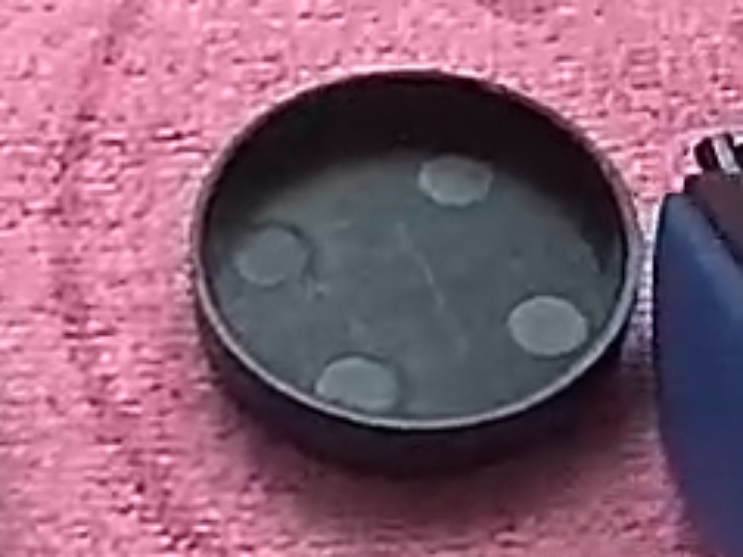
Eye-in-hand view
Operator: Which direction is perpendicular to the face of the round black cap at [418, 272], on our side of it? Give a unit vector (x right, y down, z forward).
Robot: (0.00, -0.44, -0.90)
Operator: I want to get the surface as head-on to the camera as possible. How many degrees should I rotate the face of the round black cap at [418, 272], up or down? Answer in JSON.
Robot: {"turn": "down", "degrees": 26}
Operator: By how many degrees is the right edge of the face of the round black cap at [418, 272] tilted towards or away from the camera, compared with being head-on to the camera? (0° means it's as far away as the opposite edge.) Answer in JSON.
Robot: {"direction": "away", "degrees": 1}
